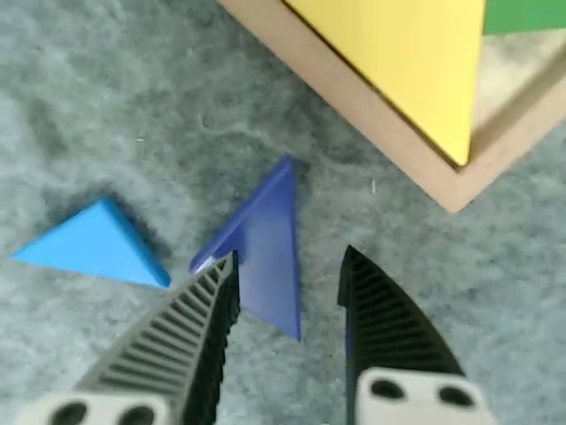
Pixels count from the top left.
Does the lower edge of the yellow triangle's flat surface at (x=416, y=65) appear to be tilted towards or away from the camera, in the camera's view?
away from the camera

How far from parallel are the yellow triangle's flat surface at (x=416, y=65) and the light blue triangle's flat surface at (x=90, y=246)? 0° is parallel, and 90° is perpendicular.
5°

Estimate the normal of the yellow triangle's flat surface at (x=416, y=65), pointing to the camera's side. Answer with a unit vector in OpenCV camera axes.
x=0.02, y=0.51, z=-0.86

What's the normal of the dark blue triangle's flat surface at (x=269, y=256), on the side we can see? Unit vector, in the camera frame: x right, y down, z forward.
x=0.00, y=0.50, z=-0.86

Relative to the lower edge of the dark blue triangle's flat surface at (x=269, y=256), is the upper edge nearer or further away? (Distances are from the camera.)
nearer

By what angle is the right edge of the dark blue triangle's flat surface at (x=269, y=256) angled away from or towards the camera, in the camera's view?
2° towards the camera

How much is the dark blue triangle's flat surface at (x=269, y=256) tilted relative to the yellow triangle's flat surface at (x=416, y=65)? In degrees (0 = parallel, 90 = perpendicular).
1°

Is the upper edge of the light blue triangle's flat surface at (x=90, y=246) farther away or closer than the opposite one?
closer

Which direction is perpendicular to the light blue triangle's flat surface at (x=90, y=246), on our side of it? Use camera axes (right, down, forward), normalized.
x=-0.01, y=0.43, z=-0.90

